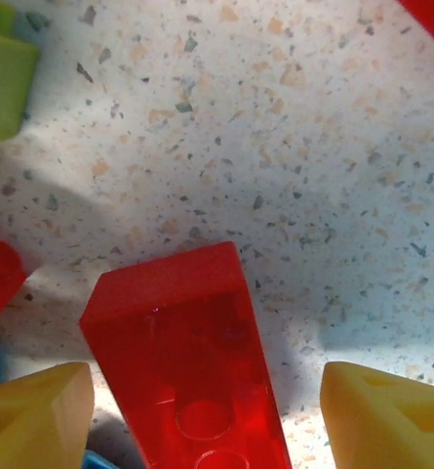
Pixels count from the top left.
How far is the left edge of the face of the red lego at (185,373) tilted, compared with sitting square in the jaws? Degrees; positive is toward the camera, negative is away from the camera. 4
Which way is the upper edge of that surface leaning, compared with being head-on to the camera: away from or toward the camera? Toward
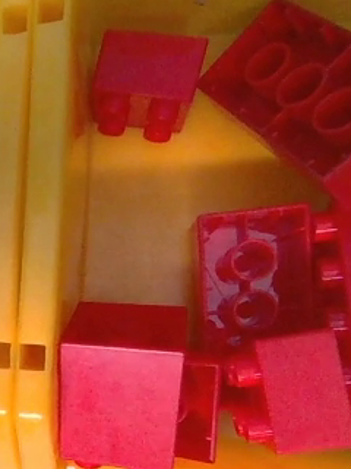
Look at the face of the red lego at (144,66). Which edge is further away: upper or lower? Upper
